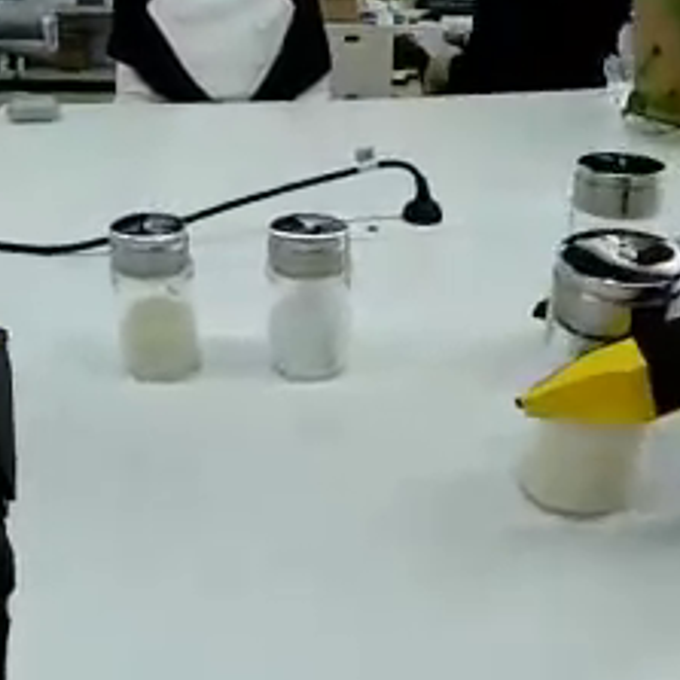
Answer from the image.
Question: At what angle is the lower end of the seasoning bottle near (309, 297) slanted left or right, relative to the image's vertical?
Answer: 0 degrees

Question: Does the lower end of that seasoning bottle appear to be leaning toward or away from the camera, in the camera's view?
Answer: away from the camera

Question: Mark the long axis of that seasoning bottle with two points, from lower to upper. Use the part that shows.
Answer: (310, 379) and (310, 214)

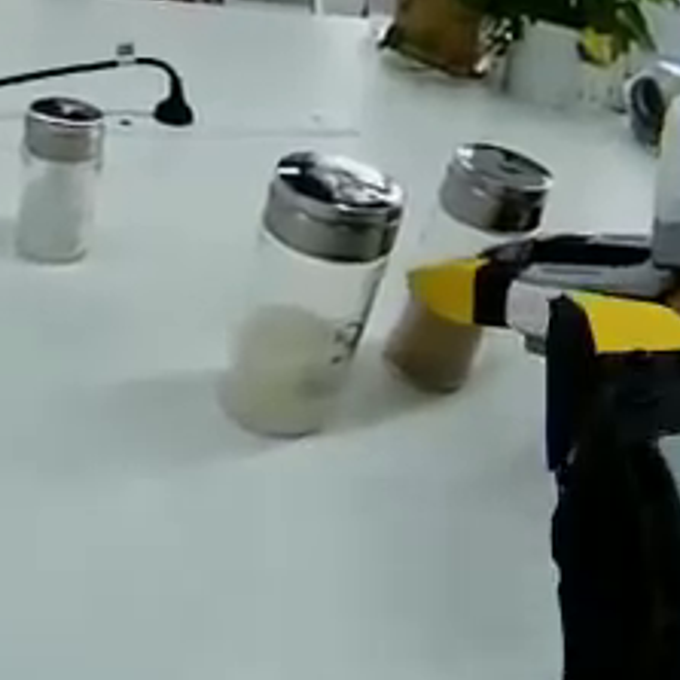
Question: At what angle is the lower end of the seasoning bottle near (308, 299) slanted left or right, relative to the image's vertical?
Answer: 19 degrees left

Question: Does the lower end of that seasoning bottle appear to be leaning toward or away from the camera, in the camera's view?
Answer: away from the camera

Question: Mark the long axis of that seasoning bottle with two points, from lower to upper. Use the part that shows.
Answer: (258, 433) and (351, 160)

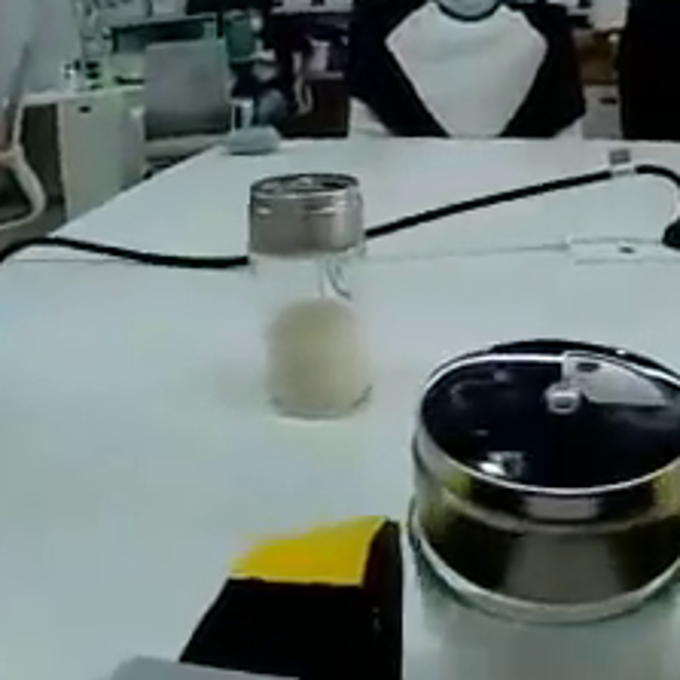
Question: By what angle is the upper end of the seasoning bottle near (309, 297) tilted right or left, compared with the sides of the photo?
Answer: 5 degrees left

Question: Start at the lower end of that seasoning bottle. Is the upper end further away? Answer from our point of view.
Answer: no

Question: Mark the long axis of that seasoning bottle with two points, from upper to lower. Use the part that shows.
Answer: (302, 176) and (322, 417)

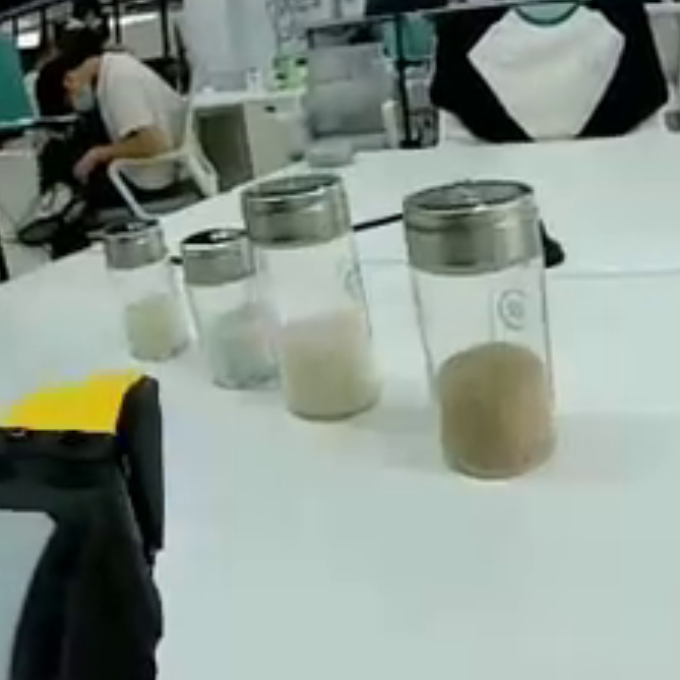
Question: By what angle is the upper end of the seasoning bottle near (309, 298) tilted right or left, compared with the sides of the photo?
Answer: 12 degrees left

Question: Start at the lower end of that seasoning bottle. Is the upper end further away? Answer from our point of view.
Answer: no

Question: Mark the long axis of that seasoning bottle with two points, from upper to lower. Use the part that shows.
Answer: (286, 176) and (338, 418)

